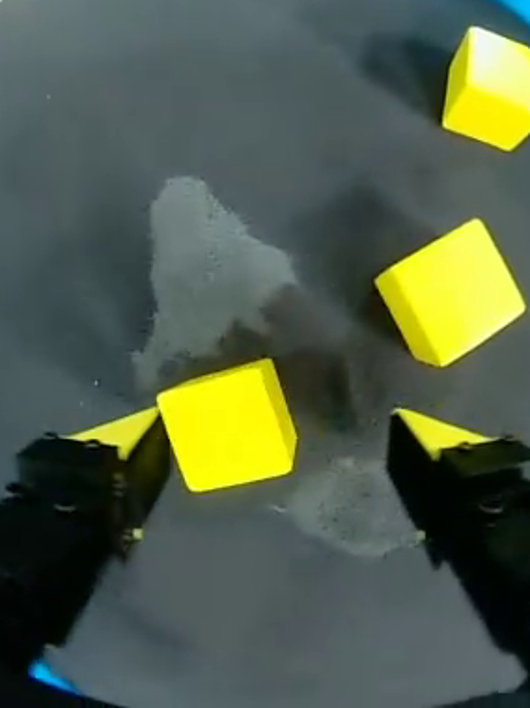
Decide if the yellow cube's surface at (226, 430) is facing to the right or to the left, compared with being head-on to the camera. To the left
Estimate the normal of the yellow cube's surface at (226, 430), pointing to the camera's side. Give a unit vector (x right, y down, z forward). (-0.10, 0.06, -0.99)
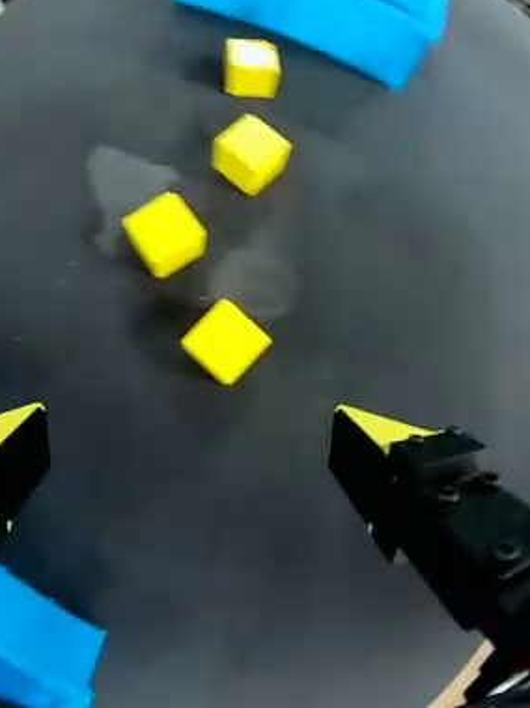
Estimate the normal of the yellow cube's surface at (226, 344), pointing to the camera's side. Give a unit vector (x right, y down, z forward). (0.20, -0.10, -0.97)
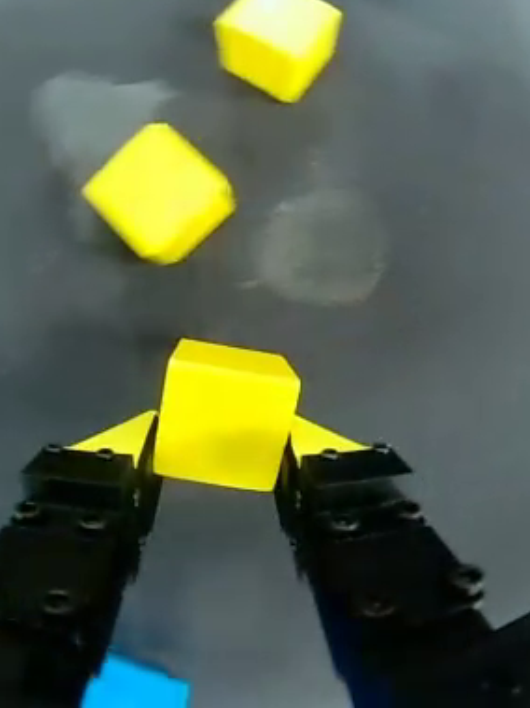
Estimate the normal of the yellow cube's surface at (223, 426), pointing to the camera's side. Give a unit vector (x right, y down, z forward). (0.04, 0.27, -0.96)
